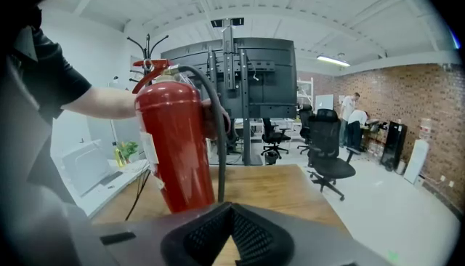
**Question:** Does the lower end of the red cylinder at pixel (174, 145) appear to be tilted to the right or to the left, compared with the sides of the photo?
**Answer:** To the right

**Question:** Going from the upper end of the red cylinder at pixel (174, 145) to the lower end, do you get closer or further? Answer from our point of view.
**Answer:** Further

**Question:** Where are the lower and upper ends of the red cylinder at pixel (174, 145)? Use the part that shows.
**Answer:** (194, 210) and (164, 75)

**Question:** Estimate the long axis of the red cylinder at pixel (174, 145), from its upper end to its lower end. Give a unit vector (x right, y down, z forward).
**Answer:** [0.06, 0.97, 0.22]

